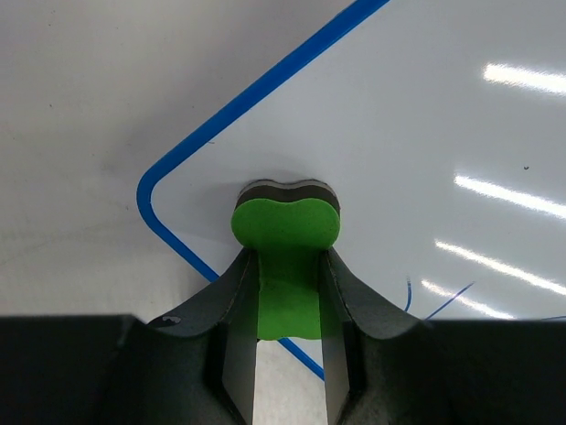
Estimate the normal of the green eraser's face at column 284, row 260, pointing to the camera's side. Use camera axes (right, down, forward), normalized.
(-0.04, 0.44, -0.89)
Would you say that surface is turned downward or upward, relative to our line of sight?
Downward
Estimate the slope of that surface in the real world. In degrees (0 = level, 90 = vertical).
31 degrees
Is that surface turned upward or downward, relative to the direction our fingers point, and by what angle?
25 degrees upward
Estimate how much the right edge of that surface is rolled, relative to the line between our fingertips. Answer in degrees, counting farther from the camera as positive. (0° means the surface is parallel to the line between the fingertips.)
0
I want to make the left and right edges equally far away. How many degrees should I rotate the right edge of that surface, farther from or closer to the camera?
Turn it 2 degrees farther from the camera
